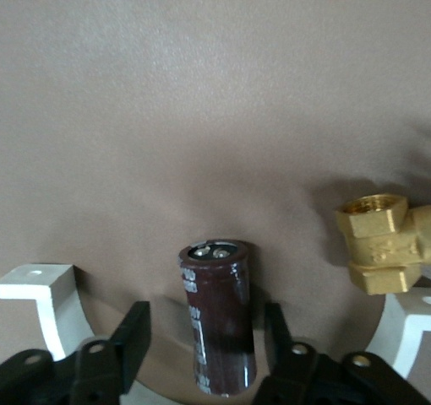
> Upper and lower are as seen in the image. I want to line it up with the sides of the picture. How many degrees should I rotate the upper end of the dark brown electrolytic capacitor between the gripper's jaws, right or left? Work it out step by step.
Ends: upper [209, 240]; lower [230, 395]
Result: Turn it right by 8 degrees
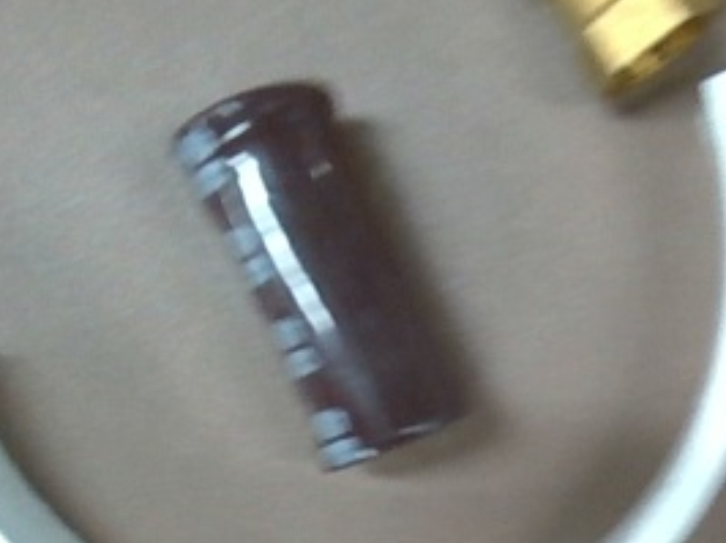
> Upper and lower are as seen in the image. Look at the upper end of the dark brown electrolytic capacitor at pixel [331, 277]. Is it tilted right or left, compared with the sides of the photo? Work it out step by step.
Ends: upper [245, 92]; lower [407, 442]
Result: Left
